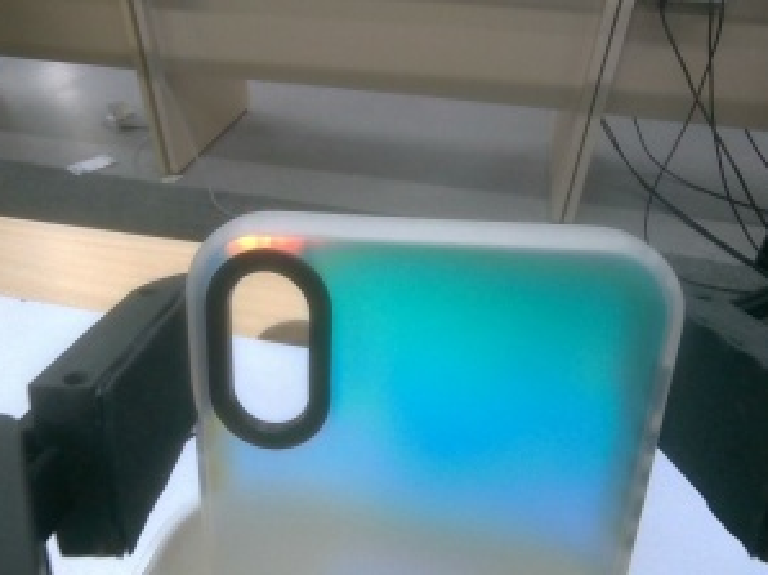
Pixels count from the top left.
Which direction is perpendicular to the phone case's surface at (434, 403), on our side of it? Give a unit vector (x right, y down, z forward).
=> [-0.01, 0.35, -0.94]
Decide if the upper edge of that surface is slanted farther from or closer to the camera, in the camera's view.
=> Closer to the camera
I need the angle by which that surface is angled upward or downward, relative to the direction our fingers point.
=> Downward by 1 degree
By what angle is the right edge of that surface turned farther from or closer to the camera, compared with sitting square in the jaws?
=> Closer to the camera by 3 degrees
